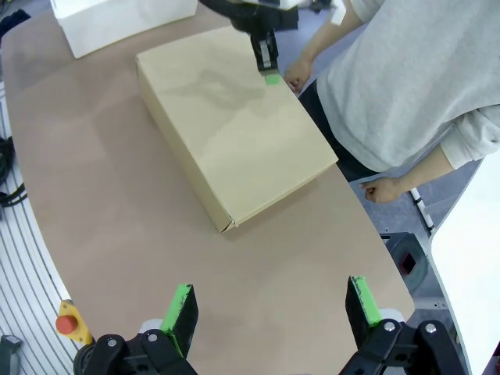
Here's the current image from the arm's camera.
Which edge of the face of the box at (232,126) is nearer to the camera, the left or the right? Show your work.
Normal (right, down, forward): x=0.23, y=-0.28, z=-0.93
Result: Left.
